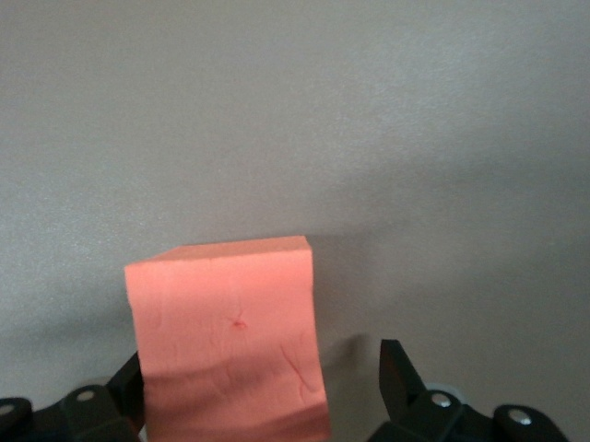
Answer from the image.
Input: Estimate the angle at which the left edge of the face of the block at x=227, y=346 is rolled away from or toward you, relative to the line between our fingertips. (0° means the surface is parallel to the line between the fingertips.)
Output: 1 degree toward me
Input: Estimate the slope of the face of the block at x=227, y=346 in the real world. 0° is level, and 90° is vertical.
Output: 2 degrees
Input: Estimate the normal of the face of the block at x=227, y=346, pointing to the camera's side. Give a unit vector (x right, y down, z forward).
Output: (0.01, 0.05, -1.00)
